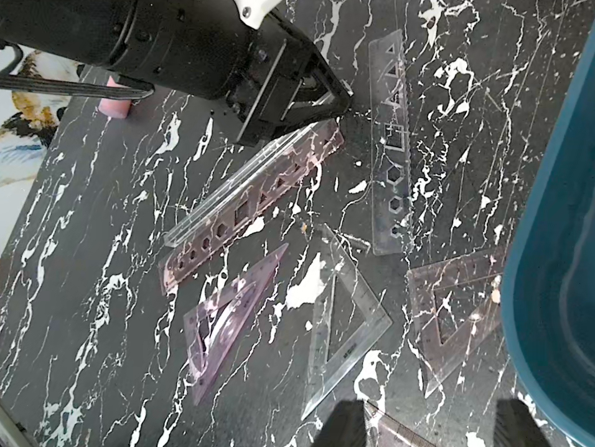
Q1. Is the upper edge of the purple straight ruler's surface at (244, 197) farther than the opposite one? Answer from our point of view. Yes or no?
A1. yes

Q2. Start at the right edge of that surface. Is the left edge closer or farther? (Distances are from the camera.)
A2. farther

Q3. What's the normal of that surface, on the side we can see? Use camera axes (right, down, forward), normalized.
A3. x=-0.66, y=-0.19, z=-0.72

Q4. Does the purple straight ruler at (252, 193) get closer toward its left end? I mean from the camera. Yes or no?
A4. no

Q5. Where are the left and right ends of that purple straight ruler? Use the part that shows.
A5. (152, 278) and (336, 121)

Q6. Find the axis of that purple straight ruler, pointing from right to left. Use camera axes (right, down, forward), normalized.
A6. x=-0.69, y=0.54, z=0.49

